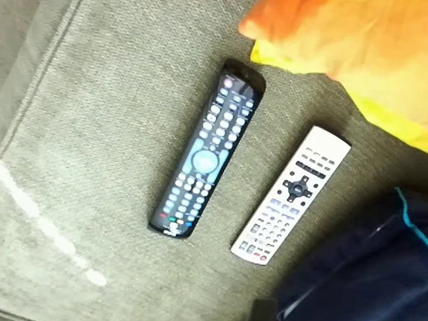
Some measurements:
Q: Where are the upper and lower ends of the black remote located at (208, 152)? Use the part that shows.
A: (250, 67) and (167, 236)
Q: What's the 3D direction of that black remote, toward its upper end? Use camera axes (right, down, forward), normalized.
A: (0.42, -0.81, -0.41)
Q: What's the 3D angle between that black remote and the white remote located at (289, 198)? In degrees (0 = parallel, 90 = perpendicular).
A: 3°.
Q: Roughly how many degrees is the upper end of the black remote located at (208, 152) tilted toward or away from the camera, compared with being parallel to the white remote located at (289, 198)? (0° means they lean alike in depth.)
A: Away by 1°.
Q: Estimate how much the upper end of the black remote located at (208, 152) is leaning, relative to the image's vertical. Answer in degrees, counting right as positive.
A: 26
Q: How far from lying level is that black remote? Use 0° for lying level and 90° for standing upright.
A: 3°.
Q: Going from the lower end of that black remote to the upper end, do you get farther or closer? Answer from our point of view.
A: Closer.
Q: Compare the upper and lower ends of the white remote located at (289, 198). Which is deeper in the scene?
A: Lower.
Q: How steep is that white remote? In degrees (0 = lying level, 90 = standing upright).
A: 4°.
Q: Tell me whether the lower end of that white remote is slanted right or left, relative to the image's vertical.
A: Left.
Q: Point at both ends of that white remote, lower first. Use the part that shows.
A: (246, 261) and (333, 133)
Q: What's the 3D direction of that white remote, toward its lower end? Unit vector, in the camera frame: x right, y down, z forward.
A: (-0.45, 0.79, 0.43)
